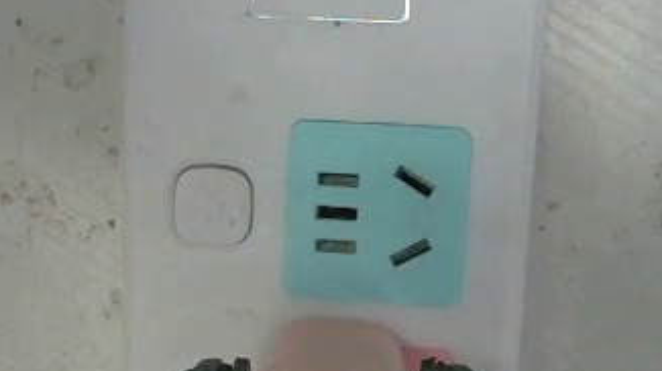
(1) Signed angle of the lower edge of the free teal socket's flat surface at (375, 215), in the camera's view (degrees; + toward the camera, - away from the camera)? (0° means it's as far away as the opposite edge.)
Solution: -7
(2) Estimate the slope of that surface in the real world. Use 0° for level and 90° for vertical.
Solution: 0 deg
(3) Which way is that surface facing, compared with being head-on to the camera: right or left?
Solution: Left
